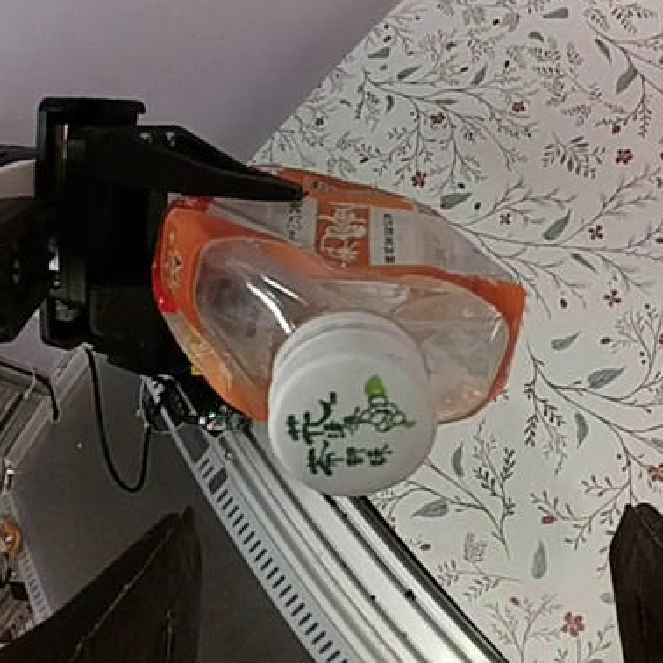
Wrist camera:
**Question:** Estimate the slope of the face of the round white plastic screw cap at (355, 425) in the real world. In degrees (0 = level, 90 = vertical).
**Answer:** 49°

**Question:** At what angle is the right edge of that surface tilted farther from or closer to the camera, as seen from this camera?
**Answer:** farther by 5°

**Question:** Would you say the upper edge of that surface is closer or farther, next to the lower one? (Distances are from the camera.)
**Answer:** closer

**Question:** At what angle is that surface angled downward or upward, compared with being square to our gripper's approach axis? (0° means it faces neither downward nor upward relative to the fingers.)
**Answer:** up by 17°

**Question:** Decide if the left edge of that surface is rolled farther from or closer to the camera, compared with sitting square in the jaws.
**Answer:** closer

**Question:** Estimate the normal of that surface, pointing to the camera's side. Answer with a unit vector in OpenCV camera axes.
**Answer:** x=0.03, y=0.29, z=-0.96

